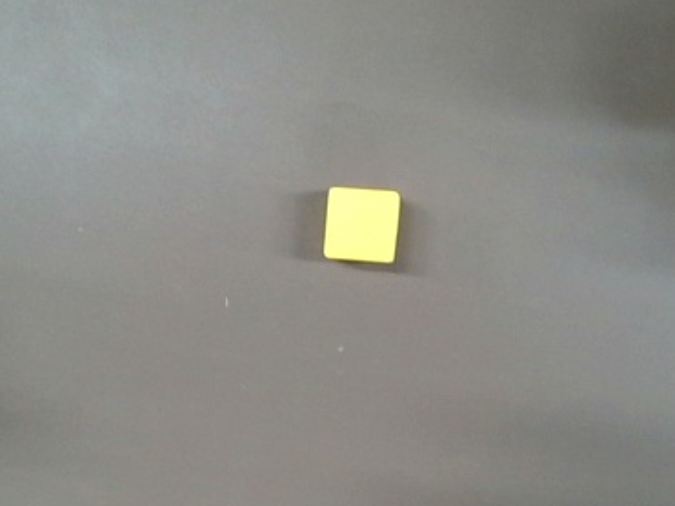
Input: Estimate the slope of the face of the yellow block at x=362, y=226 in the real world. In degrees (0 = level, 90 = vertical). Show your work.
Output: Normal (right, down, forward): [-0.02, 0.02, -1.00]
Up: [-0.01, 0.04, -1.00]
Result: 1 deg
